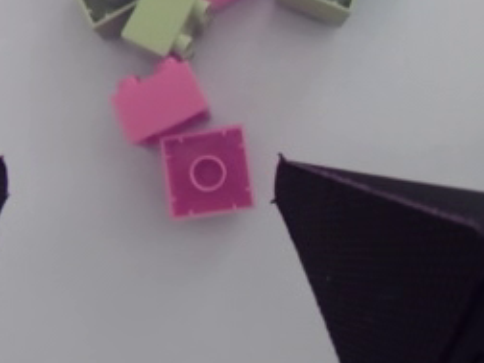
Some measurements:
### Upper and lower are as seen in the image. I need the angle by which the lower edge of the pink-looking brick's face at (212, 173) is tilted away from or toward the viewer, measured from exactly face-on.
3 degrees toward

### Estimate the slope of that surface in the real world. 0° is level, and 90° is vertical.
5 degrees

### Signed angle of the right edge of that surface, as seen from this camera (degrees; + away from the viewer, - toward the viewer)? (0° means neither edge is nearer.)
1

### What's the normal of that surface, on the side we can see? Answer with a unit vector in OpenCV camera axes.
(0.08, -0.04, -1.00)

